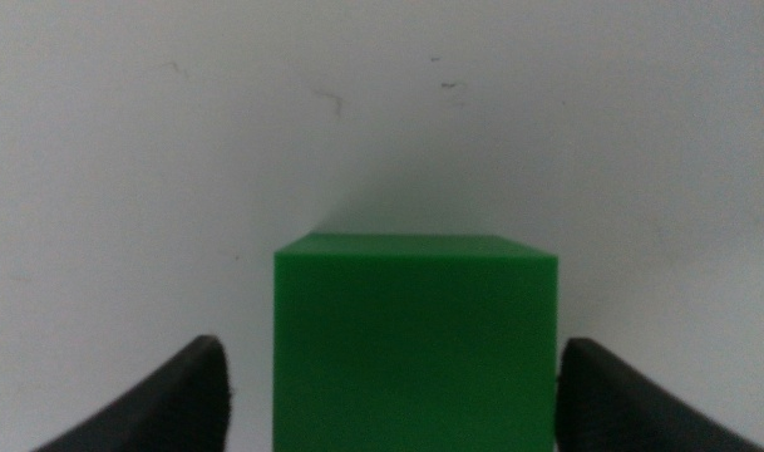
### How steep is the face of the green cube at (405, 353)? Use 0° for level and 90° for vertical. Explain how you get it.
Normal (right, down, forward): (0.05, 0.05, -1.00)
Up: (0.04, 0.09, -0.99)
Result: 2°.

